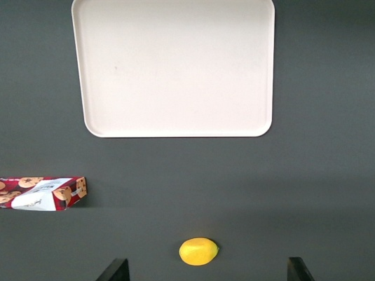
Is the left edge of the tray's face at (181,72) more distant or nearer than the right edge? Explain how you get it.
Normal (right, down, forward): [-0.15, 0.11, -0.98]
Result: more distant

